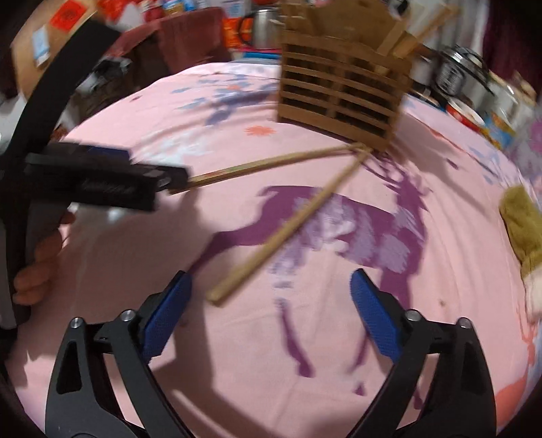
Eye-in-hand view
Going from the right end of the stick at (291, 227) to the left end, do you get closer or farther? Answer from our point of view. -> Closer
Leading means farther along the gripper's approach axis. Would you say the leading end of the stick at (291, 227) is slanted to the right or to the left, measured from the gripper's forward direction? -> To the right
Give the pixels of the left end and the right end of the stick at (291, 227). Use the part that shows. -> (210, 302) and (369, 149)
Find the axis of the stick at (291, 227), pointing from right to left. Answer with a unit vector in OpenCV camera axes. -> [-0.67, 0.57, -0.47]
